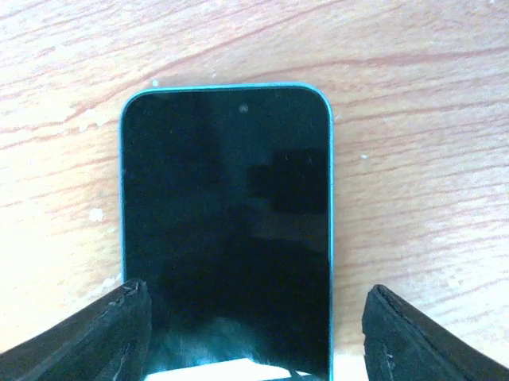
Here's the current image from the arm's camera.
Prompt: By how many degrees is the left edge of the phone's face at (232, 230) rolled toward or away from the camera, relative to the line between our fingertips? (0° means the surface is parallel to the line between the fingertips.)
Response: Away from the camera by 2°

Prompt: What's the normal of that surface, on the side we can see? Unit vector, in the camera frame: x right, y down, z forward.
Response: (-0.06, 0.03, -1.00)

